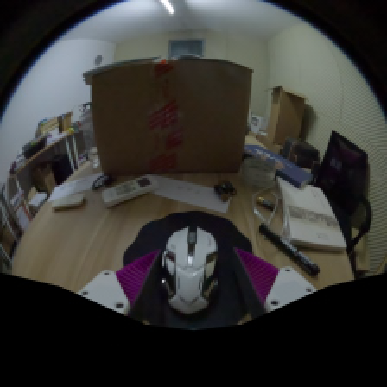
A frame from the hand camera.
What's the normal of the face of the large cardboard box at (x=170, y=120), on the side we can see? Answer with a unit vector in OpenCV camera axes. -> [0.09, 0.58, -0.81]
